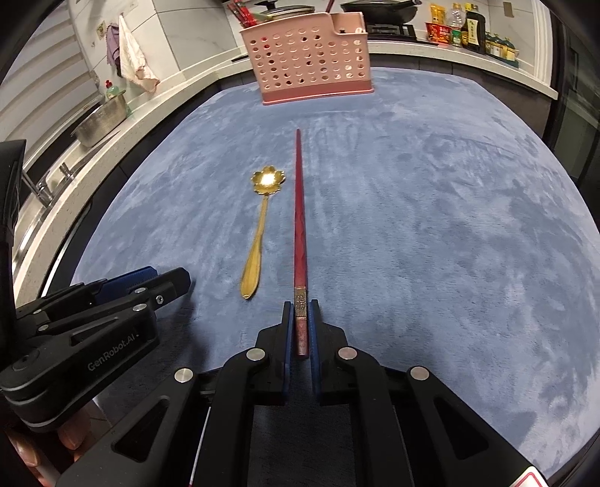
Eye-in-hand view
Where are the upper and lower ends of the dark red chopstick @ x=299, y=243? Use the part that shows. x=298, y=129 and x=301, y=357
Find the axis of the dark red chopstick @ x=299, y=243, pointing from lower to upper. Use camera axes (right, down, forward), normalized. [-0.01, -0.79, 0.61]
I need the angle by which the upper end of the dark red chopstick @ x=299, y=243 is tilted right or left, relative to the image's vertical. 1 degree left
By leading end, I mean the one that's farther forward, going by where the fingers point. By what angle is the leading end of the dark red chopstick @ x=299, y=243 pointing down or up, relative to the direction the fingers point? 40 degrees up
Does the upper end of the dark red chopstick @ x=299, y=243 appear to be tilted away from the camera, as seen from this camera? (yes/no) yes
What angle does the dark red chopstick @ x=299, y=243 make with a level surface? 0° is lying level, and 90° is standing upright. 2 degrees
